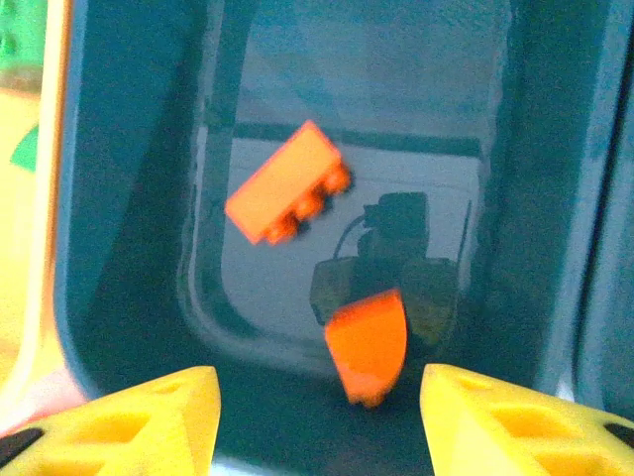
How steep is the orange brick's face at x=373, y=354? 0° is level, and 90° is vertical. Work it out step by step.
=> Normal (right, down, forward): x=-0.17, y=-0.02, z=-0.99
Up: x=-0.18, y=0.04, z=-0.98
Result: 4 degrees
